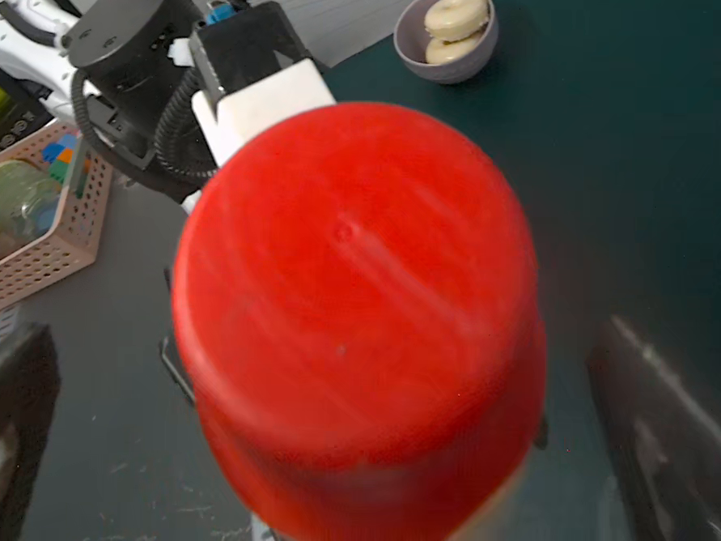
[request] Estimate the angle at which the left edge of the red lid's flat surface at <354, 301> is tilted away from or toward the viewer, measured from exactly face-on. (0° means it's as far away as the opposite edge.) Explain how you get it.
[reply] Normal (right, down, forward): x=-0.09, y=-0.43, z=-0.90
Result: away by 6 deg
